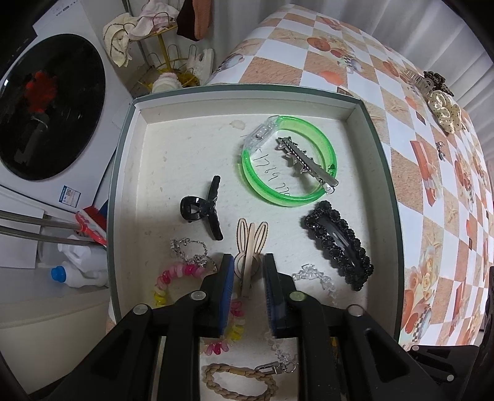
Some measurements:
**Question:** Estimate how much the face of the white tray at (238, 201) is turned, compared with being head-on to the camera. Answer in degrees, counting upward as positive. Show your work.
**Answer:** Normal (right, down, forward): (0.05, -0.26, -0.97)
Result: 15

